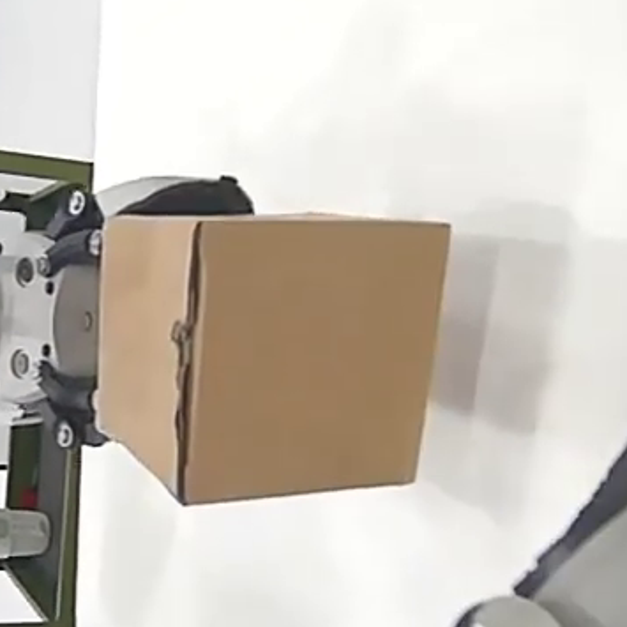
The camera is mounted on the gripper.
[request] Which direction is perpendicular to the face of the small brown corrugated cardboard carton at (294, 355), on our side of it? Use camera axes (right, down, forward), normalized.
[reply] (0.41, 0.12, -0.91)
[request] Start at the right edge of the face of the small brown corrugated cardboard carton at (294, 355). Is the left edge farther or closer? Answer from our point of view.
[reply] Closer
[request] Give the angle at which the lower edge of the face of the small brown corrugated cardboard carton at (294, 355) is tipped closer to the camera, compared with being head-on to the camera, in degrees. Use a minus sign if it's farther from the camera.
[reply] -10
